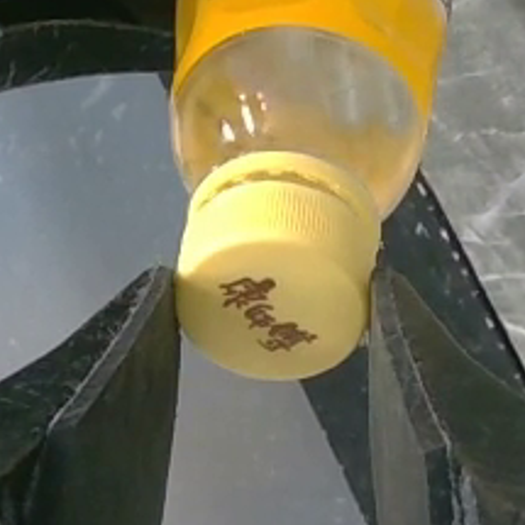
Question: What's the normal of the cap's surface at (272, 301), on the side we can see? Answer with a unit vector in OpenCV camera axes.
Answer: (-0.07, 0.55, -0.83)

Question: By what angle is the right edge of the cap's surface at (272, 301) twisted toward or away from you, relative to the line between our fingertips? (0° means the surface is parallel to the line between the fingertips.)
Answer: 1° toward

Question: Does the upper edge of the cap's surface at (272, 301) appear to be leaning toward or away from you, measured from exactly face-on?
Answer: toward

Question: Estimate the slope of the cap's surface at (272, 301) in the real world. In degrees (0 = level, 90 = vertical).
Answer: 44°

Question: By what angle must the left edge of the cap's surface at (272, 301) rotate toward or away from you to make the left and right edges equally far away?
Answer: turn it 4° toward me

